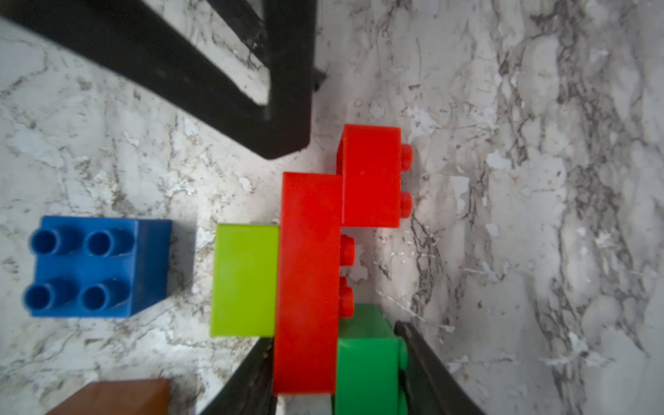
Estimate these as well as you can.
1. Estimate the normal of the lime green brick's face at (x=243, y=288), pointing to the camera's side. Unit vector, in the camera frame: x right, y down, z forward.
(0.03, -0.08, -1.00)
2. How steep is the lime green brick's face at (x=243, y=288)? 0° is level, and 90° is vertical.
3°
